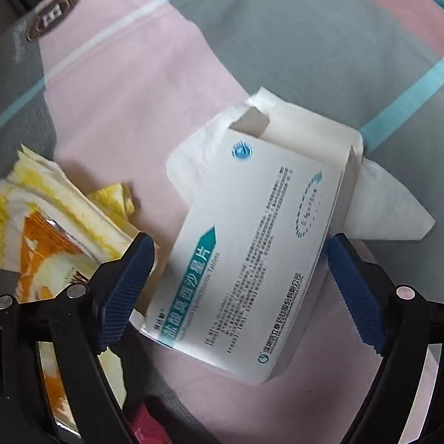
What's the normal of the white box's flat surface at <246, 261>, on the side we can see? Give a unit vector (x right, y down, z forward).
(-0.15, -0.17, -0.97)
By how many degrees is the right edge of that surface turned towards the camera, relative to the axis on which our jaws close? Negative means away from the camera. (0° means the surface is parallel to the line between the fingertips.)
6
